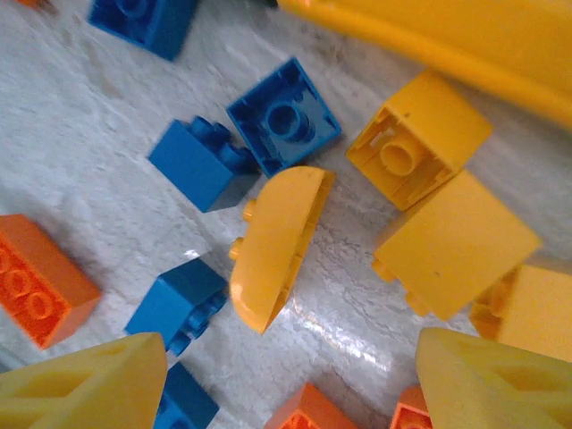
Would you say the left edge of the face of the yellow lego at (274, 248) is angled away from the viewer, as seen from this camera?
Yes.
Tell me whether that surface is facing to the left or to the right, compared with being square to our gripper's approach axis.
Left.
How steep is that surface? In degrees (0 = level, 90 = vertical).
2°.
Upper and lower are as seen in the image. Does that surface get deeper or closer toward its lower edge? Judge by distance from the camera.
Deeper.
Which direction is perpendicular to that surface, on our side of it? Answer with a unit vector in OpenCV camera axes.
(-0.29, 0.09, -0.95)
